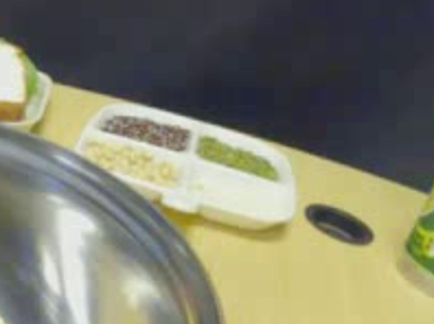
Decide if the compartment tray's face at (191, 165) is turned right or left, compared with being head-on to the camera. right
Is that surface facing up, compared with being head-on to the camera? yes
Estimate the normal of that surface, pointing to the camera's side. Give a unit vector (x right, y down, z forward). (0.30, -0.88, -0.37)
